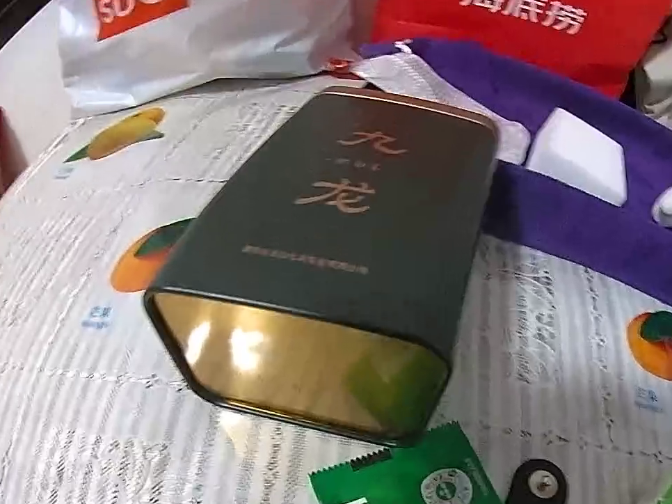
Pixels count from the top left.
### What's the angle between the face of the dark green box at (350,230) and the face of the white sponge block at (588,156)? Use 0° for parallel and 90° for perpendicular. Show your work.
Normal (right, down, forward): (0.02, -0.71, -0.71)
Other normal: (0.11, -0.67, -0.74)
Result: 6°.

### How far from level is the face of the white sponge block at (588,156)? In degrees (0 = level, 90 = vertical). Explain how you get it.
Normal (right, down, forward): (0.11, -0.67, -0.74)
Up: (0.02, -0.72, -0.69)
Result: 7°.

